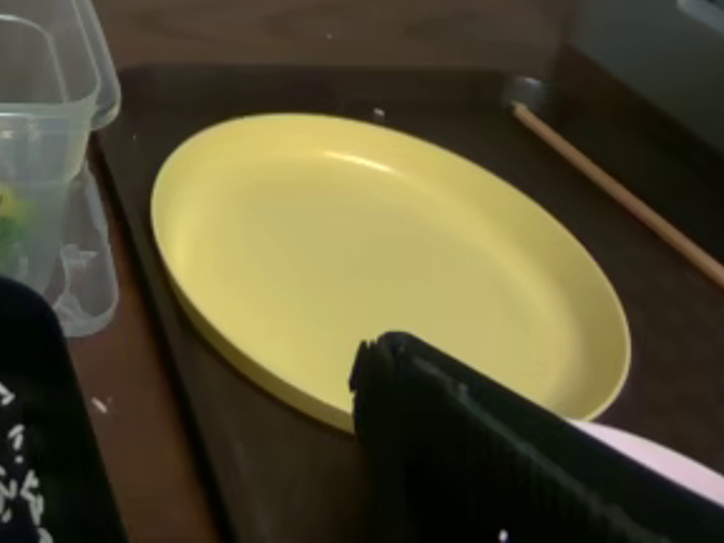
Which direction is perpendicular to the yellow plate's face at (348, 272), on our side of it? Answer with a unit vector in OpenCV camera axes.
x=0.34, y=-0.70, z=-0.63
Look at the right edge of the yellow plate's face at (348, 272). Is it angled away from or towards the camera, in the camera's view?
away from the camera
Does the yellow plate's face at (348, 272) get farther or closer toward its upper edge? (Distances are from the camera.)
farther
